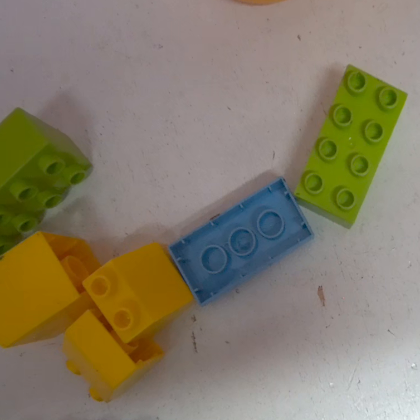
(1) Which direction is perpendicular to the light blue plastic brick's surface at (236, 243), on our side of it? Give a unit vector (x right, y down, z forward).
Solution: (-0.25, -0.17, -0.95)
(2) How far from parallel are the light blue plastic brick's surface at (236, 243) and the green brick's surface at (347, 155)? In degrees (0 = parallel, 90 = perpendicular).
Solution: 2 degrees
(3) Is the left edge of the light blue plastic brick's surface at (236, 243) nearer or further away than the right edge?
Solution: further away
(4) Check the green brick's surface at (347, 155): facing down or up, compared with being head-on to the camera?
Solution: up
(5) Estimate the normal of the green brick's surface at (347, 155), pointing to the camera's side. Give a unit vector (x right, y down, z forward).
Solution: (-0.26, -0.15, -0.95)
